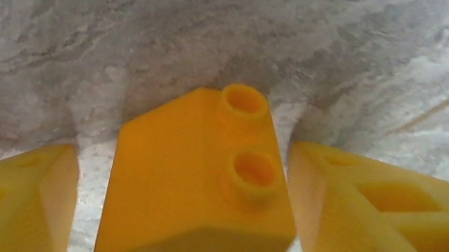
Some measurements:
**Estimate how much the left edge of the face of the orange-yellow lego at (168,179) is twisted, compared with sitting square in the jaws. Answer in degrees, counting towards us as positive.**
-34

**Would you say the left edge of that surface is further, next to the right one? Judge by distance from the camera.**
yes

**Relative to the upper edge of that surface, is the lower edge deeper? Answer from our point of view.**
no

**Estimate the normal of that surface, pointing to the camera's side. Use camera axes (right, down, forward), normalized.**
[-0.50, -0.56, -0.66]

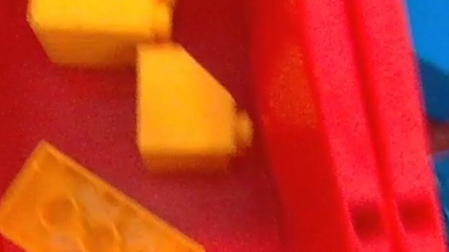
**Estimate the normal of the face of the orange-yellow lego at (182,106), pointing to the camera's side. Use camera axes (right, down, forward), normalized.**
[0.08, -0.28, -0.96]

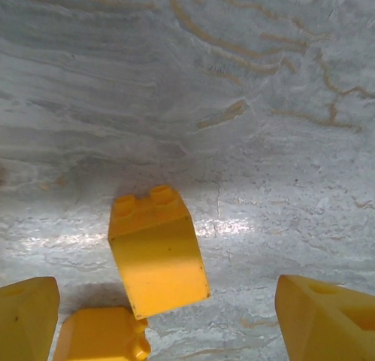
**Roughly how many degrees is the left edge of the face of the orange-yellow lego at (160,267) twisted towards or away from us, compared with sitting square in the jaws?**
5 degrees towards

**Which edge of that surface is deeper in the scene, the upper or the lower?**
lower

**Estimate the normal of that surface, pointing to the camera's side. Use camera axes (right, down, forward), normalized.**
[0.16, 0.27, -0.95]

